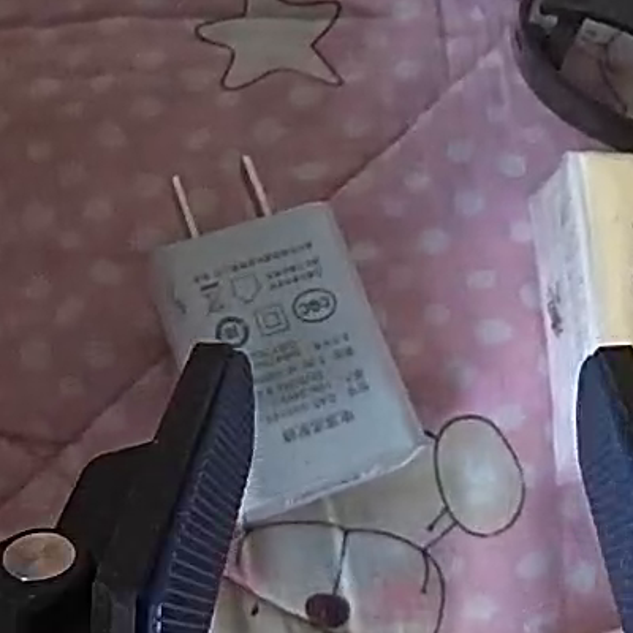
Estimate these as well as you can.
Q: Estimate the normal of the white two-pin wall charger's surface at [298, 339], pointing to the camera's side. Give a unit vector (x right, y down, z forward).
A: [0.10, -0.30, -0.95]
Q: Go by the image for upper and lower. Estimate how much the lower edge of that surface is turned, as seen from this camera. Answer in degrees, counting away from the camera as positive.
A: -16
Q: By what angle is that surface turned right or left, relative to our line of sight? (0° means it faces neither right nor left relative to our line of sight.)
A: right by 5 degrees
